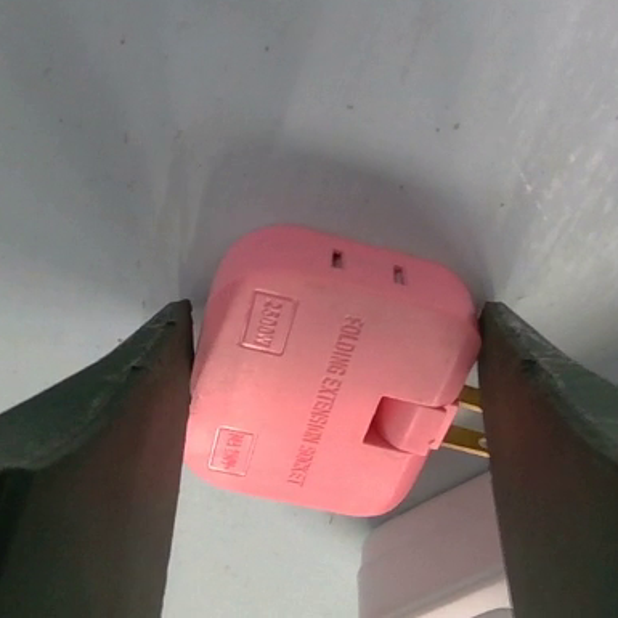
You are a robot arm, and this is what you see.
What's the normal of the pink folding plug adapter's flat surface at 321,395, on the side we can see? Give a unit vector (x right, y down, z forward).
(-0.01, 0.52, -0.85)

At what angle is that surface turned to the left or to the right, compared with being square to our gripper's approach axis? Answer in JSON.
{"direction": "right", "degrees": 3}

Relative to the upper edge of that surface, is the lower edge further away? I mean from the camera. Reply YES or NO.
YES

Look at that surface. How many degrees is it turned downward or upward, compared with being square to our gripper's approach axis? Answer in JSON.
{"direction": "up", "degrees": 25}

